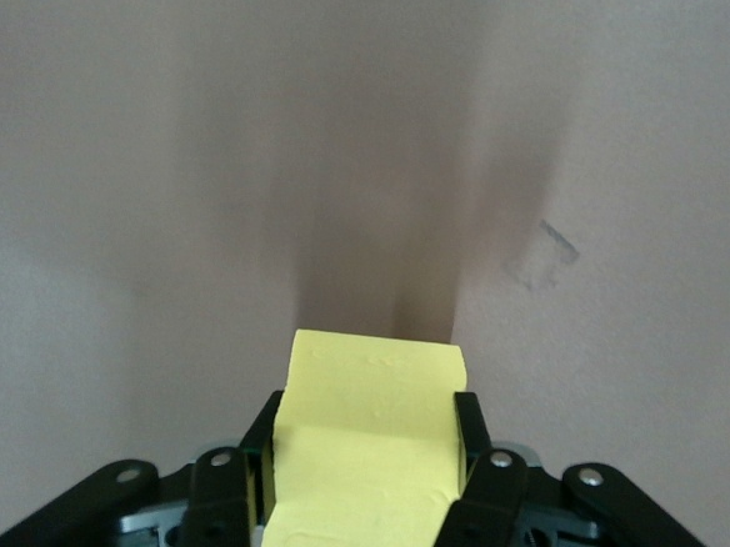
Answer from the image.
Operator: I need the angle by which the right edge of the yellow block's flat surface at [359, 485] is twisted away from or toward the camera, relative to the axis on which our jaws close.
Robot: 1 degree away from the camera.
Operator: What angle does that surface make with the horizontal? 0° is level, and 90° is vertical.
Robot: 14 degrees.
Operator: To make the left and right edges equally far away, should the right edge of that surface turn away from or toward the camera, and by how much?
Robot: Turn it 4 degrees away from the camera.
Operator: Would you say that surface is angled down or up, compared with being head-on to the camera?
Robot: Down.
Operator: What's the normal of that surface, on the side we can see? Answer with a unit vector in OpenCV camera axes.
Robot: x=-0.06, y=0.11, z=-0.99
